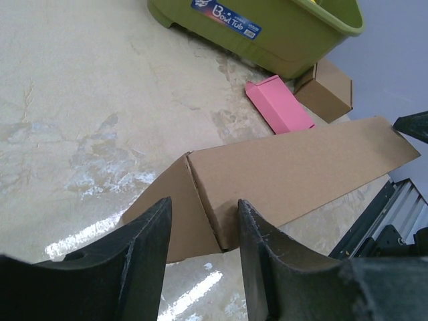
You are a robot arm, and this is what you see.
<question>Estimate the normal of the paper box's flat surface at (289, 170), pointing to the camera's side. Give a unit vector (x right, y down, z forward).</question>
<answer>(0.39, -0.51, -0.76)</answer>
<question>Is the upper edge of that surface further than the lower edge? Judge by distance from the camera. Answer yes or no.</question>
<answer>Yes.</answer>
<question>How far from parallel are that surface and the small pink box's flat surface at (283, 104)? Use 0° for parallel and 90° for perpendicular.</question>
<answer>8 degrees.</answer>
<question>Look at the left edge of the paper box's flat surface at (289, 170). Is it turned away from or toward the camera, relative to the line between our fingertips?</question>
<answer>Toward the camera.</answer>
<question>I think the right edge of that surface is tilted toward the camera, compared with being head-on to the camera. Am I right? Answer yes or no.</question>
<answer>No.</answer>
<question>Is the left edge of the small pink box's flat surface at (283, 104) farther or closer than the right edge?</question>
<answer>Closer.</answer>
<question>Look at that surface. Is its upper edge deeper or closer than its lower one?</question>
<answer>Deeper.</answer>
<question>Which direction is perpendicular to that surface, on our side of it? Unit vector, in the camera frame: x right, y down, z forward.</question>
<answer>(0.47, -0.40, -0.78)</answer>
